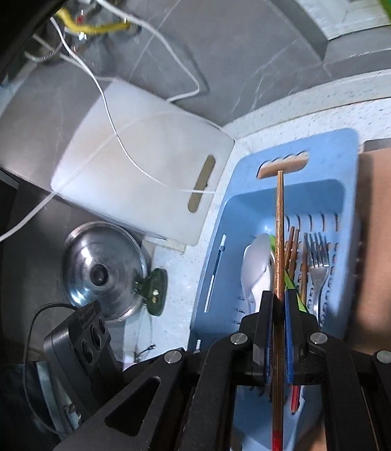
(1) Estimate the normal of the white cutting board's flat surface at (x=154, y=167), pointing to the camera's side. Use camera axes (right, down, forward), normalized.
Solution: [0.33, -0.03, -0.94]
